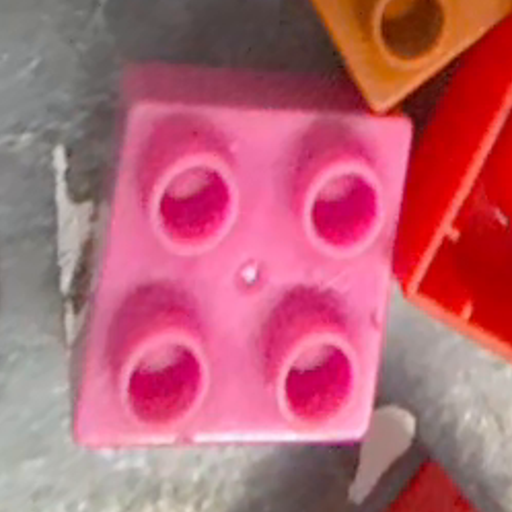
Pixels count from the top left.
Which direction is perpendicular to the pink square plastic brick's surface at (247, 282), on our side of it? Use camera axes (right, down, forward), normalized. (0.15, 0.26, -0.95)
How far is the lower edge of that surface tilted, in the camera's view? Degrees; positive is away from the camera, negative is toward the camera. 16
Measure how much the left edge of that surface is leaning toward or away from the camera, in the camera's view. Toward by 9°
